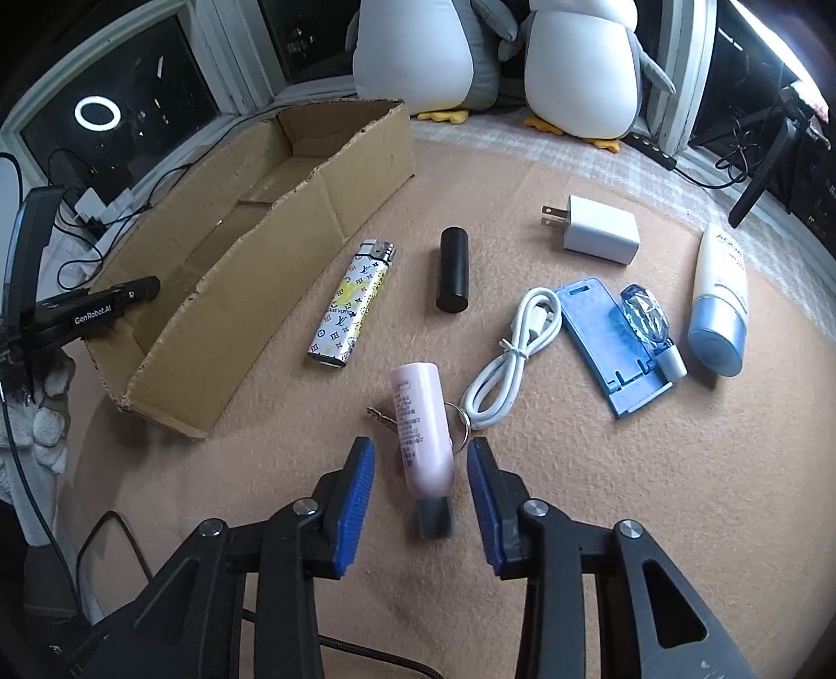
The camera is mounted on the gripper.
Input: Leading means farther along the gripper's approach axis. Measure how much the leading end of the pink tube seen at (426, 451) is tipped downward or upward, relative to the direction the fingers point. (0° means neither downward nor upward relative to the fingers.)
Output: Up by 60 degrees
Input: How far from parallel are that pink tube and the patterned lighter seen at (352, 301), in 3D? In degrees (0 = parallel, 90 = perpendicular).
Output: 27 degrees
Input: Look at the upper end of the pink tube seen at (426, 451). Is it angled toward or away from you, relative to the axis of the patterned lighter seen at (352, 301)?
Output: Toward
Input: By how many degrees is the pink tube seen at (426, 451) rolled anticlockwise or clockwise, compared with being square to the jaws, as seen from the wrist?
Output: Anticlockwise by 9 degrees
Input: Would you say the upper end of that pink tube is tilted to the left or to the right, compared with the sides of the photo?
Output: Left
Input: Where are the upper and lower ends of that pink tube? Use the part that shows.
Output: (414, 362) and (439, 539)
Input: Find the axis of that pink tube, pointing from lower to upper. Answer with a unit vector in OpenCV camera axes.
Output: x=-0.14, y=-0.94, z=0.33
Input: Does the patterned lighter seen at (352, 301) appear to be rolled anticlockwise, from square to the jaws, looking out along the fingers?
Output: No
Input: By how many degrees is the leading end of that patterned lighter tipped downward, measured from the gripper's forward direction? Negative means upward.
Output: -52
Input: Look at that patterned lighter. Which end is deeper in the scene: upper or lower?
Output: Upper
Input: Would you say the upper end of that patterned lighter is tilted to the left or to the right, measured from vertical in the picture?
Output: Right
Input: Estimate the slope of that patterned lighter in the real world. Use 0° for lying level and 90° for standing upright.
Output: 0 degrees
